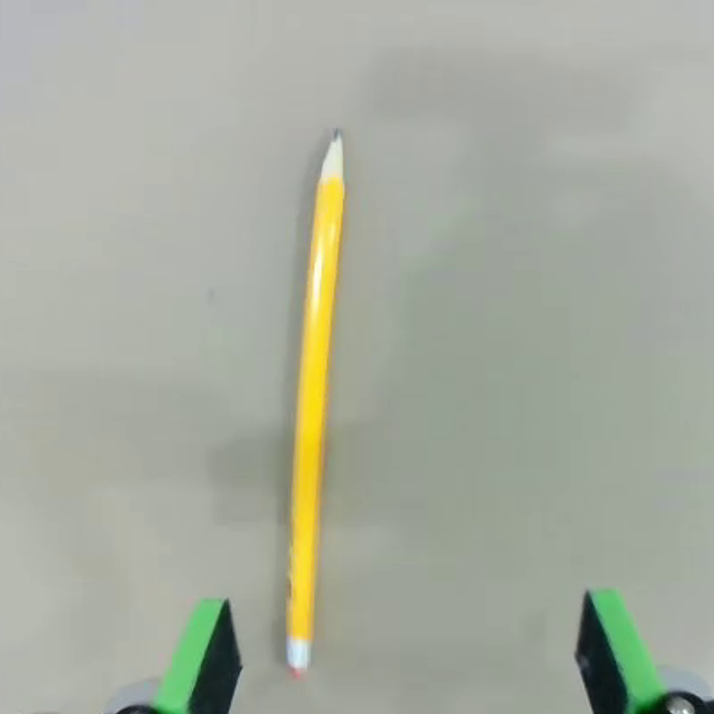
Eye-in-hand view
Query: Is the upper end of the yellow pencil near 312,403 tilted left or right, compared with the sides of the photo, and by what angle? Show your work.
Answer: Ends: upper 337,132; lower 298,675
Result: Right by 4°
